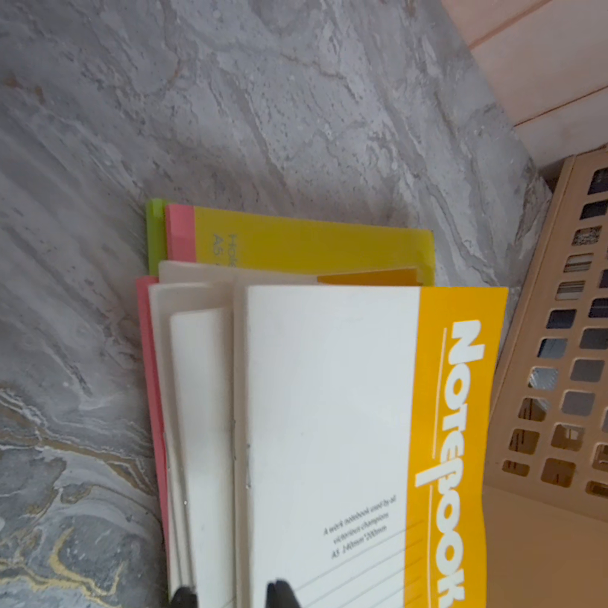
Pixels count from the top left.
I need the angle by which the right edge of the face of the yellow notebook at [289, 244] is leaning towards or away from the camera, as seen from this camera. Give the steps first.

Normal (right, down, forward): [0.66, -0.03, -0.75]
Result: 39 degrees away.

